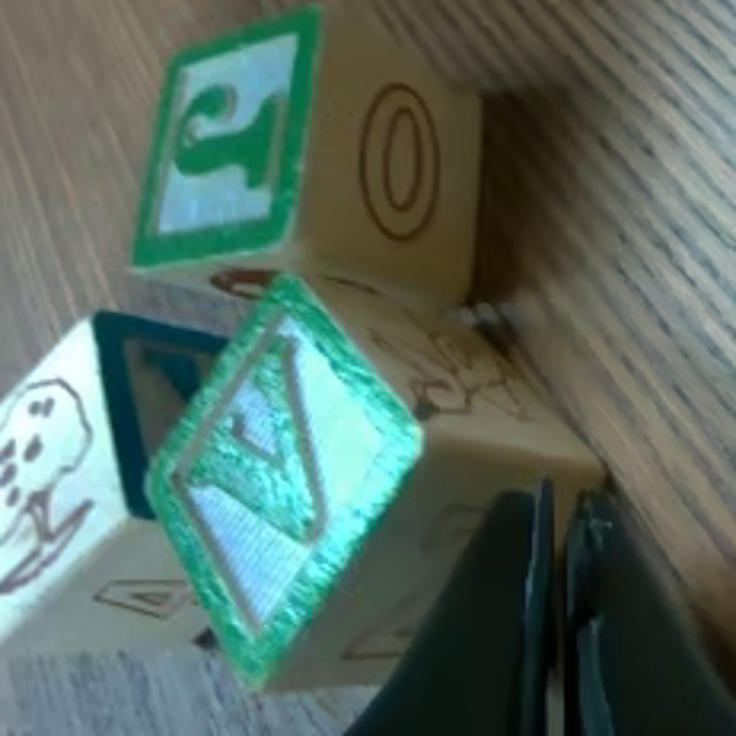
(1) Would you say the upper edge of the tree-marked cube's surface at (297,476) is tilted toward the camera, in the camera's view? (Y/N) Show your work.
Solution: Normal (right, down, forward): x=-0.70, y=-0.17, z=-0.69
Result: N
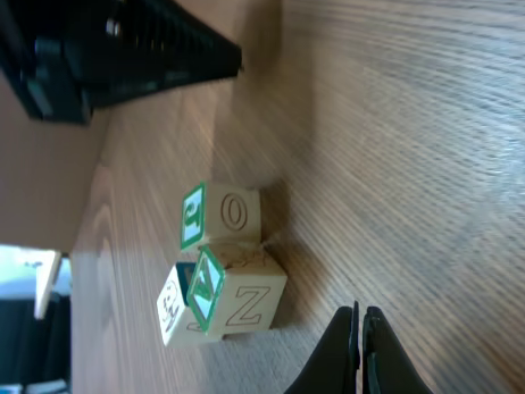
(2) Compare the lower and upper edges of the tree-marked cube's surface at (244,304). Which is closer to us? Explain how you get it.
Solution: Normal (right, down, forward): x=0.38, y=0.34, z=-0.86
Result: The upper edge
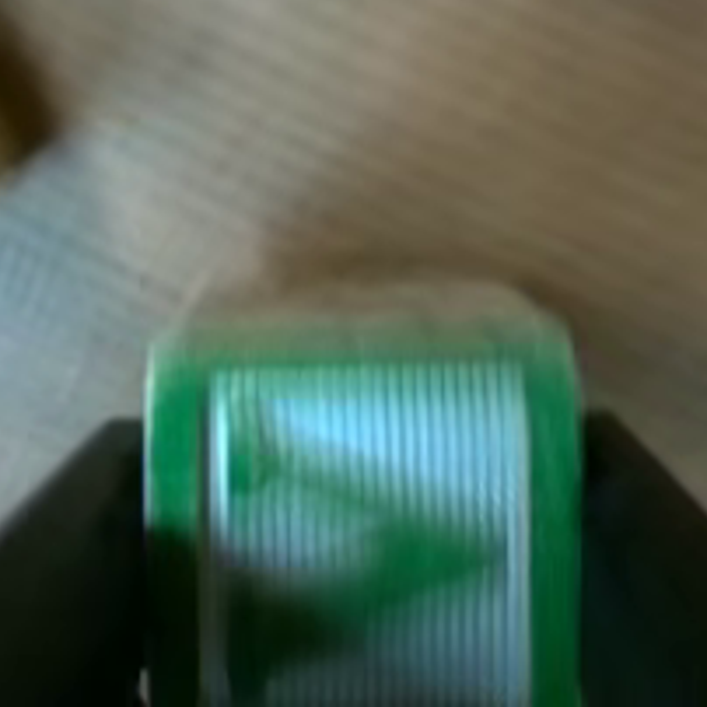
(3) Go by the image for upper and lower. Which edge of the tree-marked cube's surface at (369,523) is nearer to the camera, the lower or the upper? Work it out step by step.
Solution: Normal (right, down, forward): x=-0.05, y=0.20, z=-0.98
Result: The upper edge
